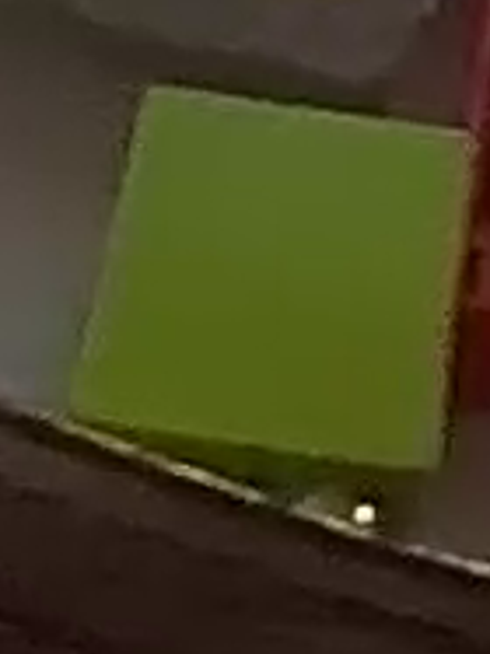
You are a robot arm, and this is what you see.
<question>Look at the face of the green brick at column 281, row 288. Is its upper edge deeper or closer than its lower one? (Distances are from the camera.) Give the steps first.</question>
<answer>Normal (right, down, forward): x=0.06, y=-0.48, z=-0.87
Result: Deeper</answer>
